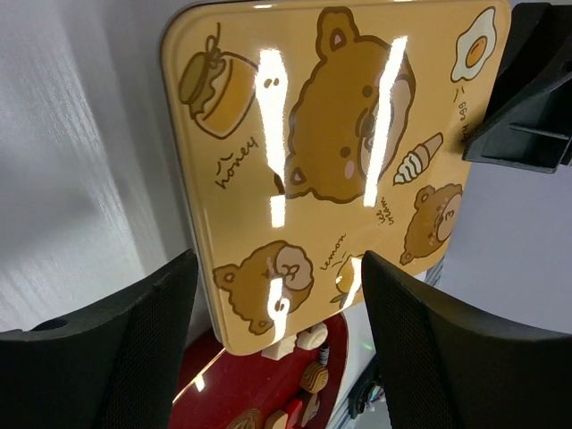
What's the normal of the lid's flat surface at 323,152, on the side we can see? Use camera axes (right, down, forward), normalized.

x=0.49, y=0.40, z=-0.77

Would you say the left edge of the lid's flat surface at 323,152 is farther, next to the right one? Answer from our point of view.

No

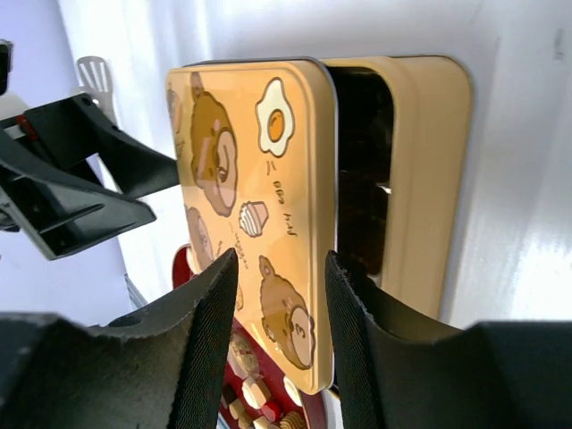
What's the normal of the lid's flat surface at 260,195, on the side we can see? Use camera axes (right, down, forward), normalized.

x=-0.81, y=0.27, z=-0.53

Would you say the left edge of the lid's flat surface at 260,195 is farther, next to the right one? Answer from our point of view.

Yes

